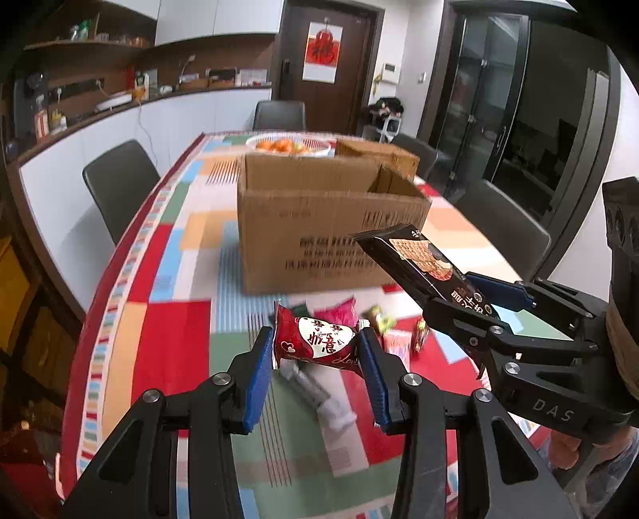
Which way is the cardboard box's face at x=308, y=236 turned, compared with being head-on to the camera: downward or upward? Down
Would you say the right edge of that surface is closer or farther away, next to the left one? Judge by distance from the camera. Farther away
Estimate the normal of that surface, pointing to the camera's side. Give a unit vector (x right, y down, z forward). (0.20, 0.65, -0.73)
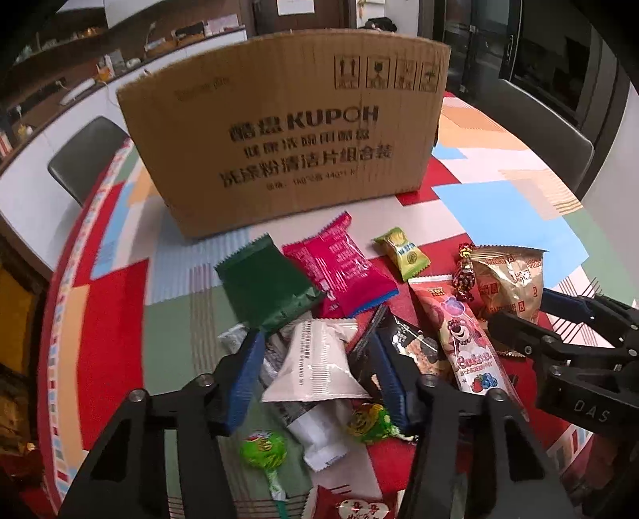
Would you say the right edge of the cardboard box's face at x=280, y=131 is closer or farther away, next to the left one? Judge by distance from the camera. Farther away
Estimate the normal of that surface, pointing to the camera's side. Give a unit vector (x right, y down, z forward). (0.25, 0.79, -0.56)
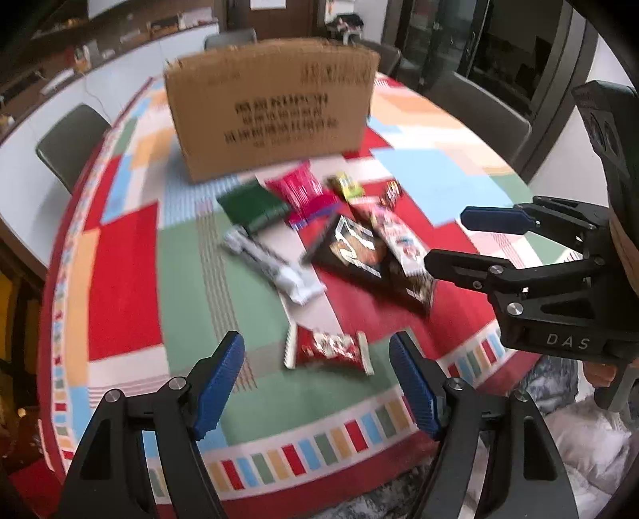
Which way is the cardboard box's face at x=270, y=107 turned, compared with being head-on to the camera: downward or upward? Down
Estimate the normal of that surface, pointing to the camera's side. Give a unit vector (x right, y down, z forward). (0.35, 0.80, -0.49)
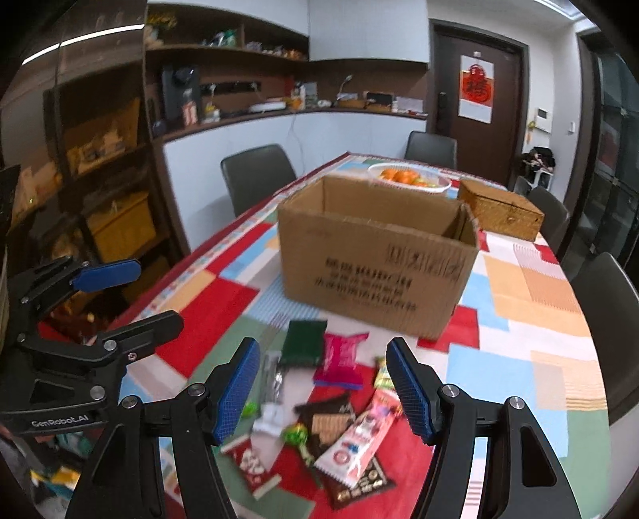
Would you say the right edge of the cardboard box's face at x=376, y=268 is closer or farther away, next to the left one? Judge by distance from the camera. Closer
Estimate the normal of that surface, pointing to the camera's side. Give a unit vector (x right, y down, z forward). (-0.42, 0.53, -0.73)
